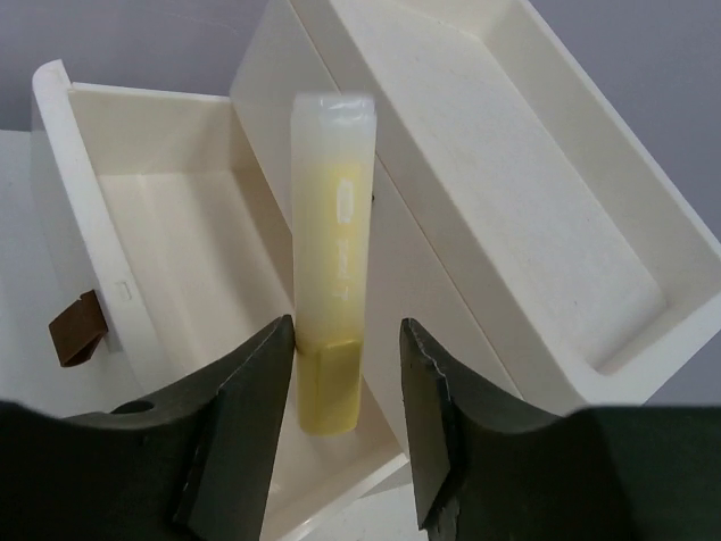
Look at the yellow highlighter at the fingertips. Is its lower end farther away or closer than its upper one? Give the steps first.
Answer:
Ends: lower <327, 435>; upper <329, 93>
Axis, upper to lower (right, down, forward): x=-0.03, y=0.96, z=0.29
Result: farther away
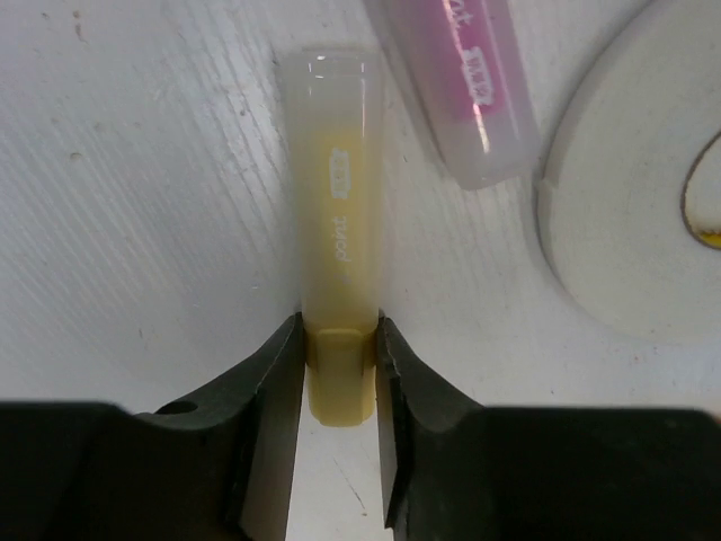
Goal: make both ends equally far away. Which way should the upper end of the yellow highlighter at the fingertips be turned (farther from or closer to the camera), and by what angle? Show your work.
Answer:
Ends: upper <333, 51>; lower <344, 425>
Axis, lower to upper (right, down, forward): x=-0.01, y=-0.92, z=-0.40
Result: turn it farther from the camera by 24 degrees
